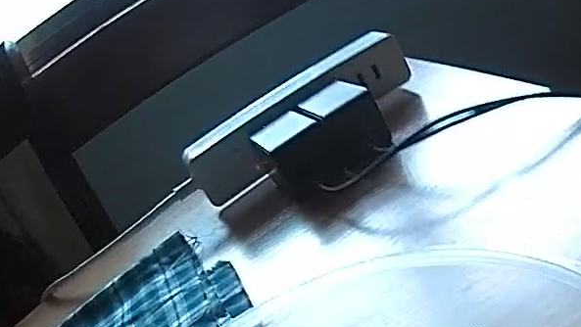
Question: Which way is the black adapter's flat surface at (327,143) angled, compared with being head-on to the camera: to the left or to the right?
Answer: Right.

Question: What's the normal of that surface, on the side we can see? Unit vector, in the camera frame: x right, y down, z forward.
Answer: x=0.21, y=0.03, z=-0.98

